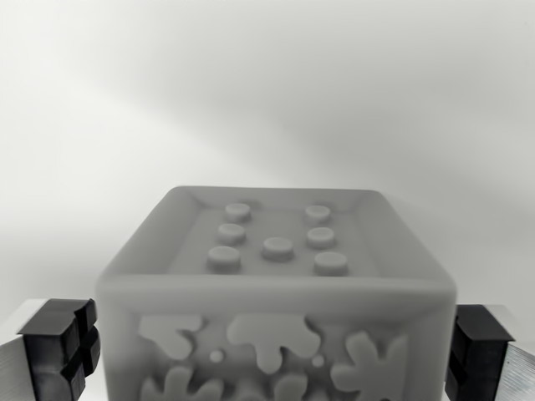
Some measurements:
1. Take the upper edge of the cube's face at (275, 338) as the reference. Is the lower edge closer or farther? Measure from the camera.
farther
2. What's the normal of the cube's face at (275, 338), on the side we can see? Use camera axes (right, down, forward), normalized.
[-0.01, 0.29, -0.96]
